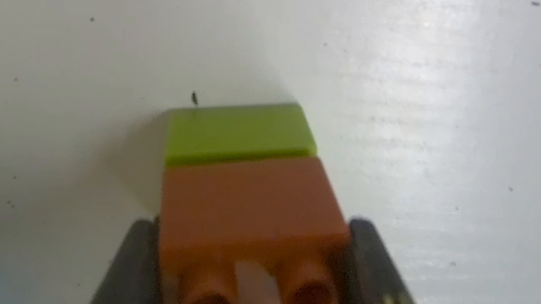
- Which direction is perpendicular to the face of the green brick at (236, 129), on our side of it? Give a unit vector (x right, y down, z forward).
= x=0.01, y=-0.86, z=-0.52
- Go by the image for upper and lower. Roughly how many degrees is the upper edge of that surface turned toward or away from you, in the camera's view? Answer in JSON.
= {"direction": "away", "degrees": 61}
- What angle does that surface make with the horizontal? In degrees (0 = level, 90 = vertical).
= 89°
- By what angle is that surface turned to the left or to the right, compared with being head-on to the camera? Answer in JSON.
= {"direction": "left", "degrees": 2}
